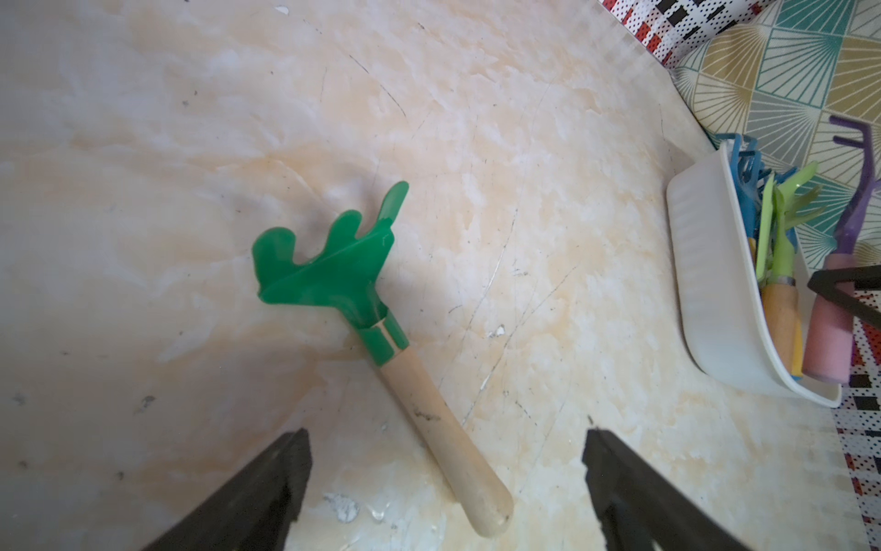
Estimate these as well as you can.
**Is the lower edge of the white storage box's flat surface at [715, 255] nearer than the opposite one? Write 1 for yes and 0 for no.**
1

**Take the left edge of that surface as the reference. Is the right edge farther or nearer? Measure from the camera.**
Nearer.

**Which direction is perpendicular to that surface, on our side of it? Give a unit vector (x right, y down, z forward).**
[-0.94, -0.27, -0.19]

